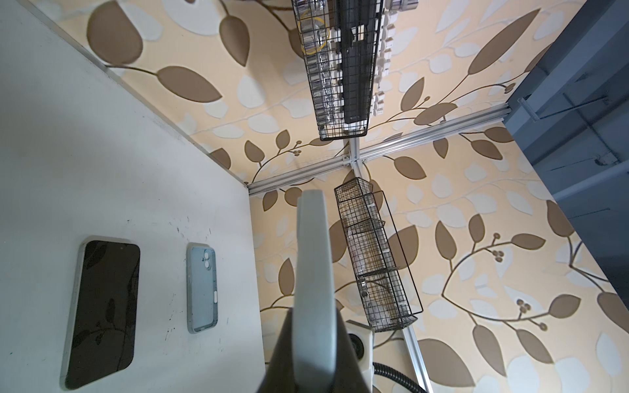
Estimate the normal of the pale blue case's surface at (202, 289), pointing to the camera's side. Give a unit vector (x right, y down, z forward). [0.96, -0.26, -0.12]
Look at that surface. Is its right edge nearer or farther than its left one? Farther.
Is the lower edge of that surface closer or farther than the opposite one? Closer.
